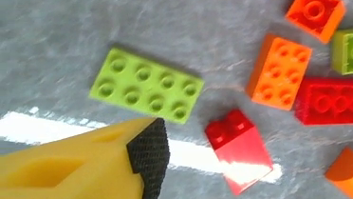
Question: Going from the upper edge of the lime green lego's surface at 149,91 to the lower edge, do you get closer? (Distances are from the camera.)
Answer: nope

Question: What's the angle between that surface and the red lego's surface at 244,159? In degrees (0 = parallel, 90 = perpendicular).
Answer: 4°

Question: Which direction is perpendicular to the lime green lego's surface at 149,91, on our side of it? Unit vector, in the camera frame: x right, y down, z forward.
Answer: [0.14, 0.26, -0.95]

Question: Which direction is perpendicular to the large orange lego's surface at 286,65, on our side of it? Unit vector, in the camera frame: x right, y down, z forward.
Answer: [0.09, 0.28, -0.95]

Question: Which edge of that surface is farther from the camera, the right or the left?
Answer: right

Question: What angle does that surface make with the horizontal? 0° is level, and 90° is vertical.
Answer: 4°

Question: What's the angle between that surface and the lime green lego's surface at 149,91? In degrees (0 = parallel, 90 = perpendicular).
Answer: 3°

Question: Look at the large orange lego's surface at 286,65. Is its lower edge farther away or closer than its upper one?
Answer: farther away

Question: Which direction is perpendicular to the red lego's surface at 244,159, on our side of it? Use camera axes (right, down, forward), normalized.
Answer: [0.15, 0.33, -0.93]

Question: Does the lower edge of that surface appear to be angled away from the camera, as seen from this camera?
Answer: yep

